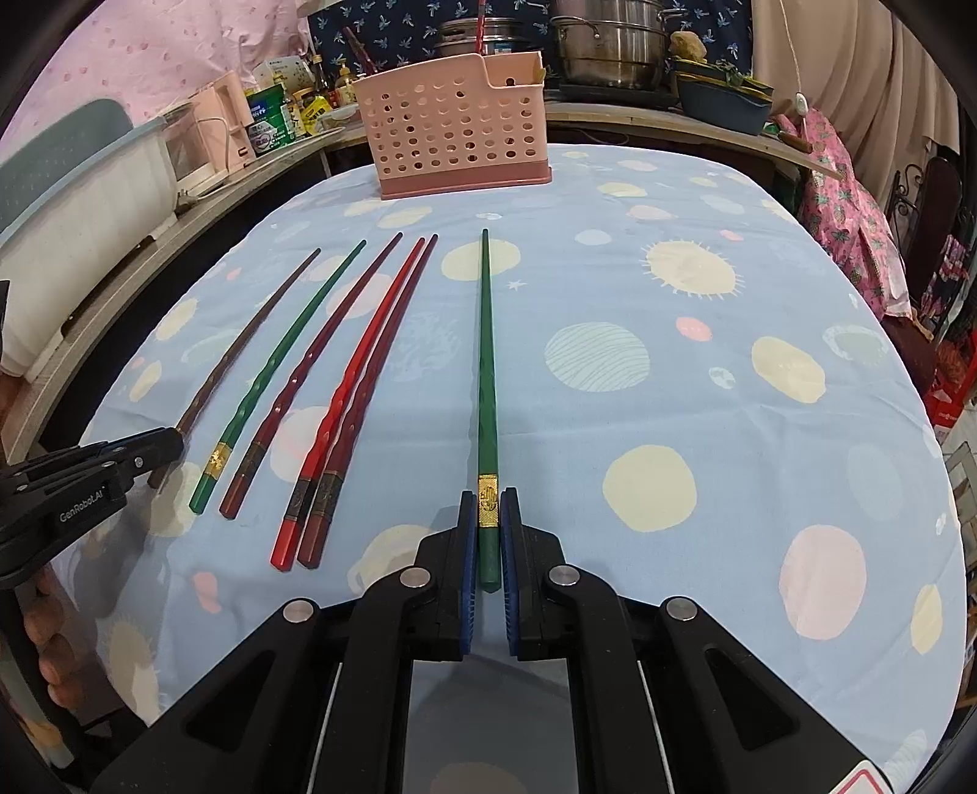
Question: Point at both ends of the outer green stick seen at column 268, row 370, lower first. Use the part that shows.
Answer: column 194, row 512 and column 365, row 240

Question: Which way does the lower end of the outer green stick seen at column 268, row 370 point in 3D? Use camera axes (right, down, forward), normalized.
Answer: [-0.17, 0.77, -0.62]

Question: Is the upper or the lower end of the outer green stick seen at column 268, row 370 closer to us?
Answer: The lower end.

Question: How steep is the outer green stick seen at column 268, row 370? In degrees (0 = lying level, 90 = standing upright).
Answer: 0°.

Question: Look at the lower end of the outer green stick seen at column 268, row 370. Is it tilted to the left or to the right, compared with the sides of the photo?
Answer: To the left.

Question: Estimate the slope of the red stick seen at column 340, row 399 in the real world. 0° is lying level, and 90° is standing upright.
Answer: 0°.

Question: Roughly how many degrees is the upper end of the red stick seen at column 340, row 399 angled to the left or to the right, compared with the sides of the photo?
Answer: To the right by 24°.

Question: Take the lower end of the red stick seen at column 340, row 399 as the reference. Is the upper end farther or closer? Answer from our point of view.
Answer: Farther.

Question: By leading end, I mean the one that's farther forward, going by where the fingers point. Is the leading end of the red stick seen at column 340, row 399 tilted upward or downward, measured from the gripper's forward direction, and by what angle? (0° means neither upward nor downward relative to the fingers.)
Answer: Upward by 38°.

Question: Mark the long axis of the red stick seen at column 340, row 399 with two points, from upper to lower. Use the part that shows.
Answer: column 423, row 238 and column 278, row 569

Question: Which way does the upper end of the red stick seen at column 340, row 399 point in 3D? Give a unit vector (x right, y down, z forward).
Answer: [0.13, -0.77, 0.62]

